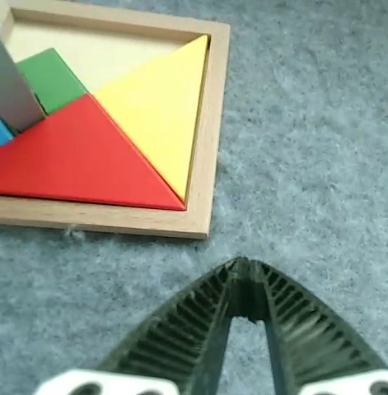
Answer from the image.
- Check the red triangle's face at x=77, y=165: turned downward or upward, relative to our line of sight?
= Upward.
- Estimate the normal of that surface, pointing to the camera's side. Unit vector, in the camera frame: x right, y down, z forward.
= (-0.05, -0.38, -0.92)
